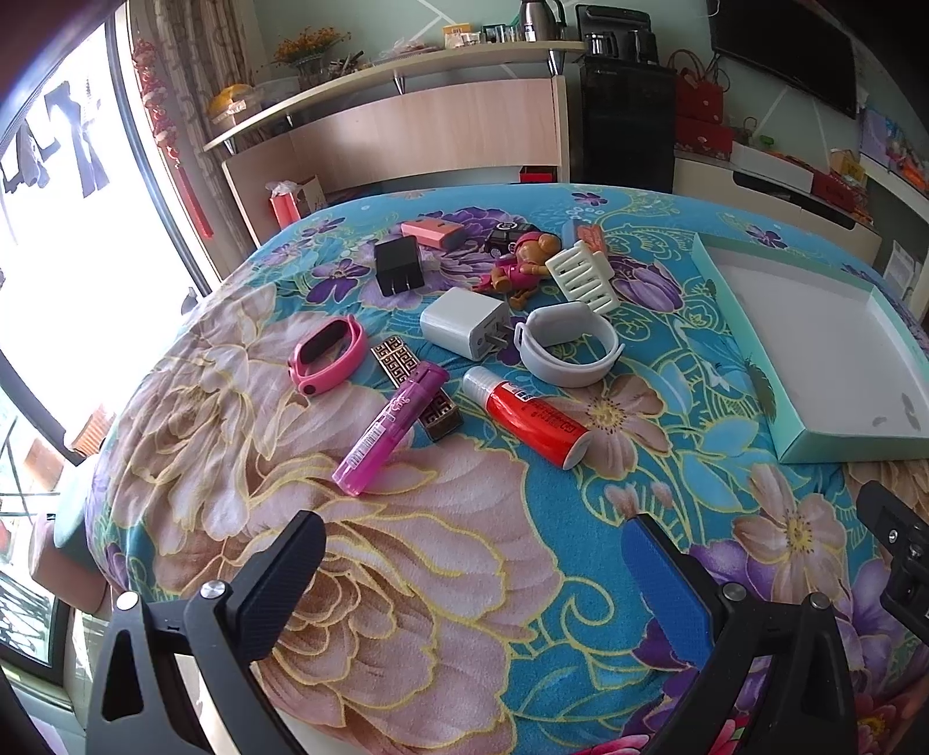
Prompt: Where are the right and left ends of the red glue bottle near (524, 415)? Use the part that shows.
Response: (583, 457) and (465, 373)

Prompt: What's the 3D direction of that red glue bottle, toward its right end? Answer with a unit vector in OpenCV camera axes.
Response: (0.63, 0.45, -0.63)

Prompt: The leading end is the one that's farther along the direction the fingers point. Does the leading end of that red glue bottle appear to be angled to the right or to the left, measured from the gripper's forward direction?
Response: Left.

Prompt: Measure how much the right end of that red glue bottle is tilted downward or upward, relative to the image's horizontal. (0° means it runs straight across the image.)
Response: Down by 35 degrees.

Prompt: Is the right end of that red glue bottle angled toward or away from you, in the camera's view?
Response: Toward.

